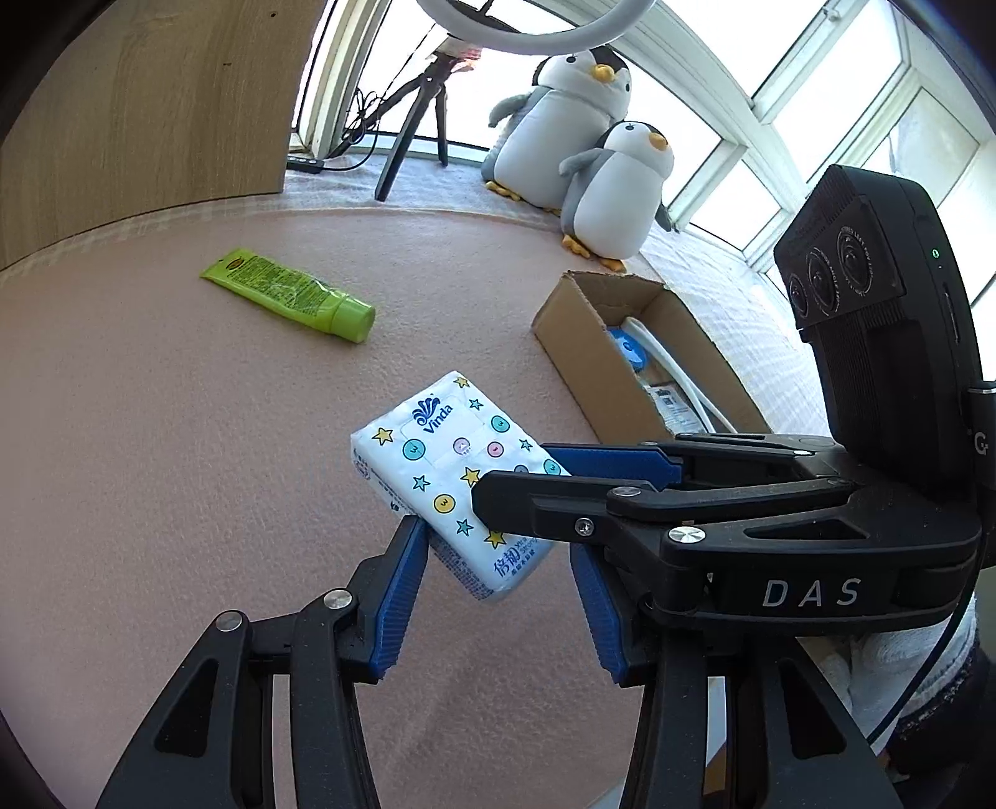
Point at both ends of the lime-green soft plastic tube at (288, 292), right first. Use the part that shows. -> (369, 331) and (209, 256)
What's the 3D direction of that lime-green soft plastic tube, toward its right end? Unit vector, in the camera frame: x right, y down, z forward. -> x=0.89, y=0.45, z=-0.01
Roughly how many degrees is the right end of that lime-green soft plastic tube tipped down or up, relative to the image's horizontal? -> 25° down.
